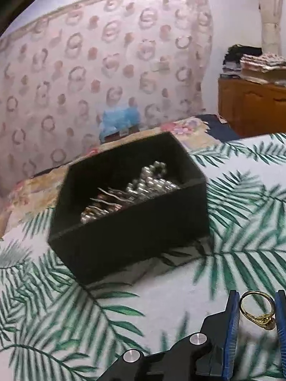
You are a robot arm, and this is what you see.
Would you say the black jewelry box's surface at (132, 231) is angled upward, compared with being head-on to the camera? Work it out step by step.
Normal (right, down, forward): [0.16, 0.50, -0.85]
Result: no

